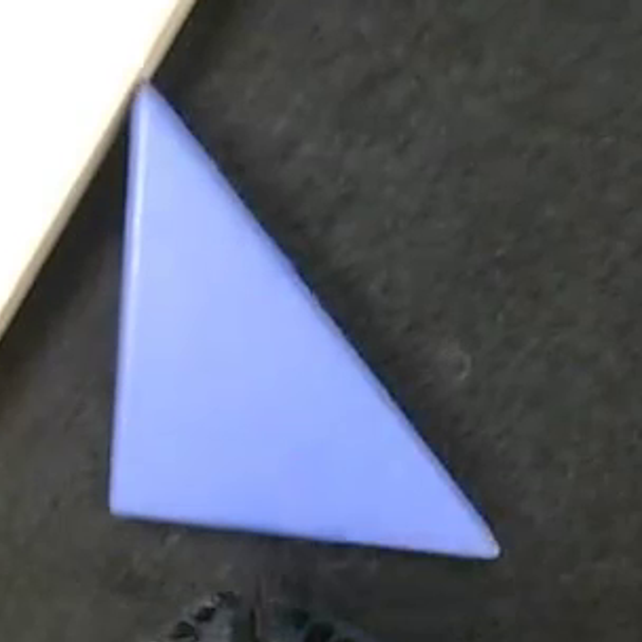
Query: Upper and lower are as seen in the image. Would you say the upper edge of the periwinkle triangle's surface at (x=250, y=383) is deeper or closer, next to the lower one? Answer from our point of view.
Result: Closer.
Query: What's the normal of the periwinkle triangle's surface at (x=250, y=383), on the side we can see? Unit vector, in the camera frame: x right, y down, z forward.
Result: (0.08, 0.16, -0.98)
